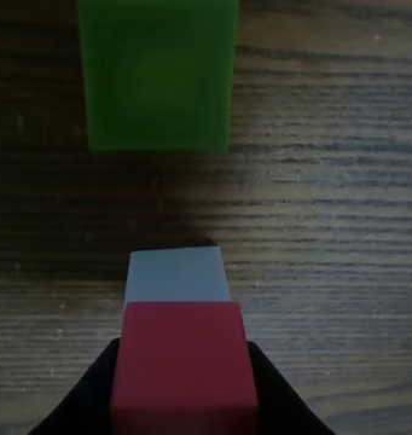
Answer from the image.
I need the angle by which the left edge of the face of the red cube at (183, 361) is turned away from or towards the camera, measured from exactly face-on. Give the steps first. Normal (right, down, forward): [0.03, -0.85, -0.53]
Result: 0 degrees
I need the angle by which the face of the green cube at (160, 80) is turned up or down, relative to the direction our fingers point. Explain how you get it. Normal (right, down, forward): [0.12, 0.43, -0.89]
Fingers: [0.02, -0.45, 0.89]
Result: 1 degree up
